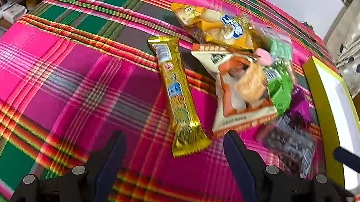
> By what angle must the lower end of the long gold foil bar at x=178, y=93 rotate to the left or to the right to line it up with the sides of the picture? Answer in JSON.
{"turn": "left", "degrees": 14}
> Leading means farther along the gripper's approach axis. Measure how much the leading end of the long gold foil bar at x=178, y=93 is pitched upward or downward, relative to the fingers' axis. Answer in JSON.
{"direction": "up", "degrees": 48}
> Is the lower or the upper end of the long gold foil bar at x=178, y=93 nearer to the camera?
Lower.
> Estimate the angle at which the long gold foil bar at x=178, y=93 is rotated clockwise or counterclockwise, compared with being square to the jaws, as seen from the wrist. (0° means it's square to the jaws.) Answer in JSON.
{"direction": "CCW", "degrees": 16}
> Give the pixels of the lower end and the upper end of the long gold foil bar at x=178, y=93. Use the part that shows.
x=193, y=153 and x=163, y=33
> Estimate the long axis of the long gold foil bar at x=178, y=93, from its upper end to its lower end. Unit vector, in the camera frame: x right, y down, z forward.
x=0.22, y=0.90, z=-0.36
